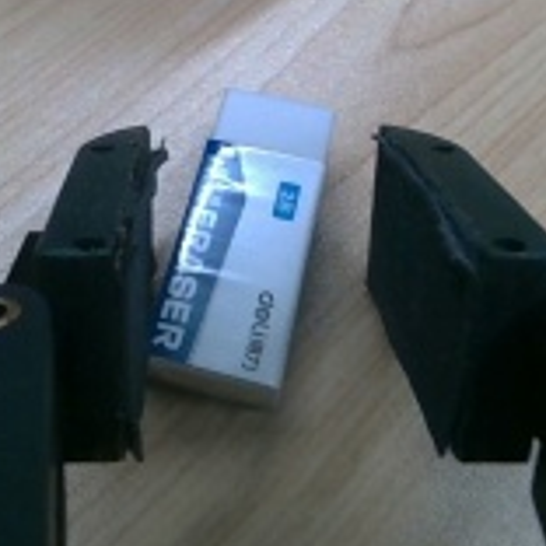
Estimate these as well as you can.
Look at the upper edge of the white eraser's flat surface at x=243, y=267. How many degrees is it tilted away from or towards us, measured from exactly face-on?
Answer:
Away by 23 degrees
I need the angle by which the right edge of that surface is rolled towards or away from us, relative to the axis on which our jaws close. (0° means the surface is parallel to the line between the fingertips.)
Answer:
Away by 1 degree
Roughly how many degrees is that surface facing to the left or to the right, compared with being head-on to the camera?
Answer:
Right by 4 degrees
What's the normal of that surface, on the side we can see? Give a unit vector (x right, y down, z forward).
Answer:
x=0.11, y=-0.39, z=-0.91
